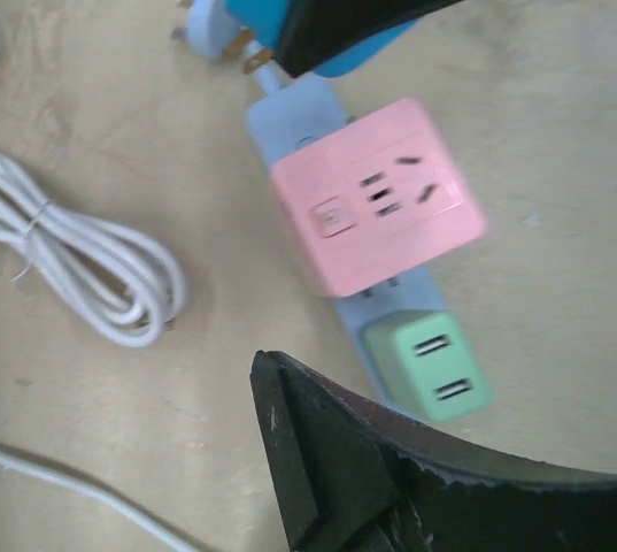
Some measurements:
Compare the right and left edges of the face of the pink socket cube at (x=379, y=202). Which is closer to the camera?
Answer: The left edge.
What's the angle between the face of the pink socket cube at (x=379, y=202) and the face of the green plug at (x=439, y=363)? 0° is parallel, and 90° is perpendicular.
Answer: 6 deg.
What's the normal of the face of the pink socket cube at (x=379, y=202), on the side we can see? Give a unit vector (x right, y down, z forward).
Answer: [0.09, -0.01, -1.00]
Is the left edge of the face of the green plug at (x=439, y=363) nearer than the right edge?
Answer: Yes.
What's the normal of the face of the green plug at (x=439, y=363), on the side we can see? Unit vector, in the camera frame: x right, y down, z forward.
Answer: [0.19, -0.04, -0.98]
